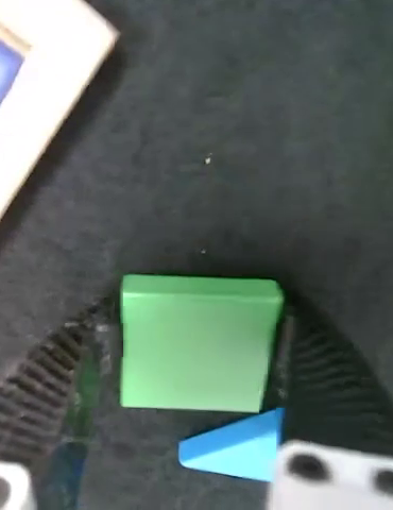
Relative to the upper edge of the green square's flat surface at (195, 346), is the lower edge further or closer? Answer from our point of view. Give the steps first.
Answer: Normal (right, down, forward): (0.04, 0.52, -0.85)
Result: Further
